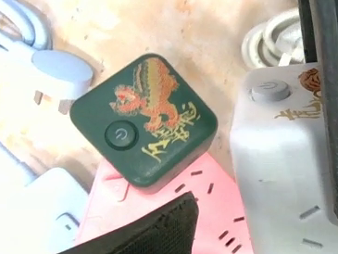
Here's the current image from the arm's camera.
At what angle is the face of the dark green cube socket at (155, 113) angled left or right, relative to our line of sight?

left by 3°

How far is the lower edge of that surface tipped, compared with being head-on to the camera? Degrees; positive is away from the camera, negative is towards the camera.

-15

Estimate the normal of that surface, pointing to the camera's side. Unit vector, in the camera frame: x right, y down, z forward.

x=-0.03, y=-0.23, z=-0.97

